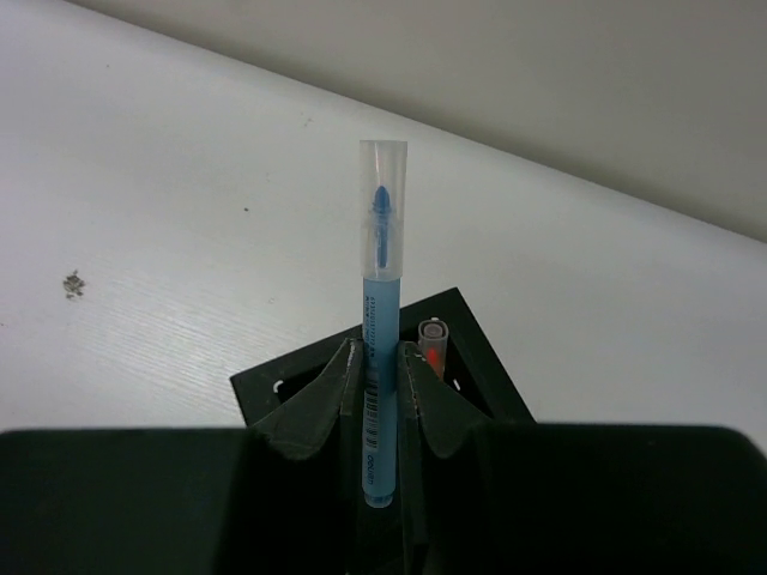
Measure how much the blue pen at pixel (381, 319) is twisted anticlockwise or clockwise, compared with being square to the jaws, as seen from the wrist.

2 deg clockwise

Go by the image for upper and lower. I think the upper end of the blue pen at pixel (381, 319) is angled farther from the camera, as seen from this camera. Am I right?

nope

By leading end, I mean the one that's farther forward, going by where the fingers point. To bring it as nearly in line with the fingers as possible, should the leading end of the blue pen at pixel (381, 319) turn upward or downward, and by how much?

turn it 47 deg downward

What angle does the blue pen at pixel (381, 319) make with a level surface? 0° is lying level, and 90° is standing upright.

32 deg

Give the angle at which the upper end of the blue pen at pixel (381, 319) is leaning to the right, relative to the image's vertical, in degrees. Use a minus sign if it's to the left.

1

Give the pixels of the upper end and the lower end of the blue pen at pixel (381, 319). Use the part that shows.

(385, 140) and (377, 507)

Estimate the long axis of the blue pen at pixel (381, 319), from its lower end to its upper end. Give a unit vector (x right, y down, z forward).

(0.02, -0.99, -0.10)

